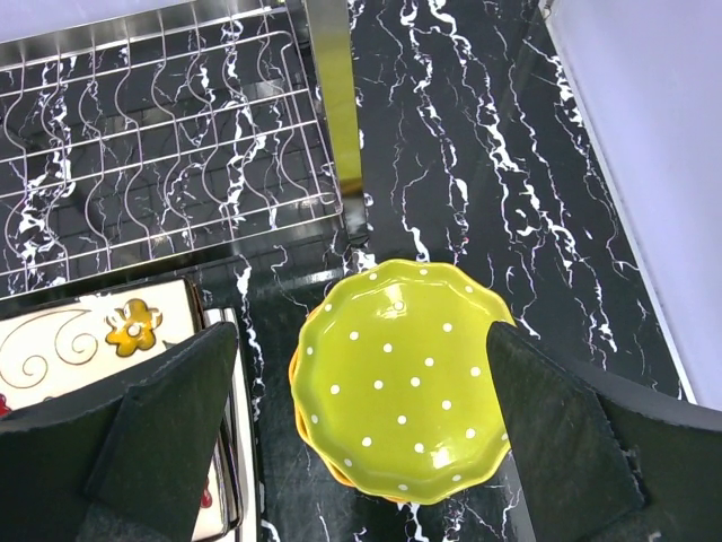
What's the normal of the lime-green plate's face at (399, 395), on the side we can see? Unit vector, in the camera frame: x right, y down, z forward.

x=-0.12, y=-0.30, z=-0.95

